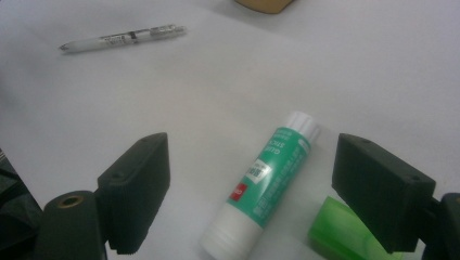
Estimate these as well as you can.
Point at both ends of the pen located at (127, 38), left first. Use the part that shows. (60, 49) and (186, 28)
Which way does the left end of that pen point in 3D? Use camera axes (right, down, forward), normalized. x=-0.99, y=0.10, z=0.11
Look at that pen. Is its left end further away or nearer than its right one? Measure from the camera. further away
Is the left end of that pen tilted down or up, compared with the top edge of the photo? down
